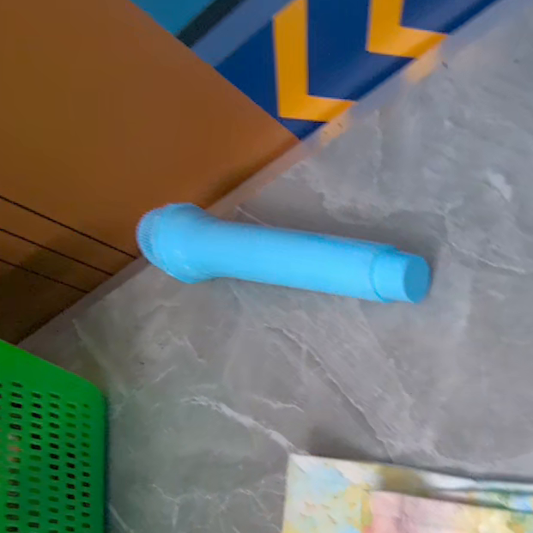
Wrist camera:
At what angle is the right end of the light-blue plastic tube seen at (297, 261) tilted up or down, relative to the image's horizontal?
9 deg down

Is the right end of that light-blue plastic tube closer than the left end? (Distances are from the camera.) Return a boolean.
true

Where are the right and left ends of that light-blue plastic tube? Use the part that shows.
(430, 282) and (137, 236)

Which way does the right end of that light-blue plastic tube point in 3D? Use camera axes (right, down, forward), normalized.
(0.63, 0.07, -0.77)

